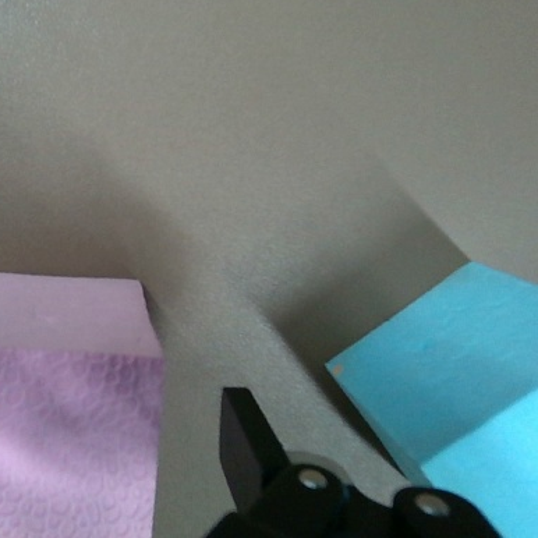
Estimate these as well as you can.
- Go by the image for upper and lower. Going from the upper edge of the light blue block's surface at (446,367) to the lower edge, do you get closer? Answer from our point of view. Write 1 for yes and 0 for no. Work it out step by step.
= Normal (right, down, forward): [-0.53, -0.76, -0.38]
Result: 1
